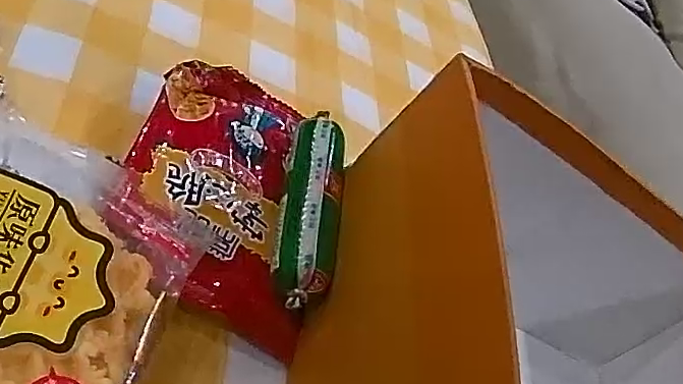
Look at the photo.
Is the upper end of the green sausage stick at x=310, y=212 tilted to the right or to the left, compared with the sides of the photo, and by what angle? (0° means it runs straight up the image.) 7 degrees right
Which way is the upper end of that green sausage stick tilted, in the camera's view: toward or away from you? away
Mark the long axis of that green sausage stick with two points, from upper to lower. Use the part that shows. x=321, y=112 and x=297, y=313
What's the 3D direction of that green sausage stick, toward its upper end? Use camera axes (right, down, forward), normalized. (0.08, -0.78, 0.62)
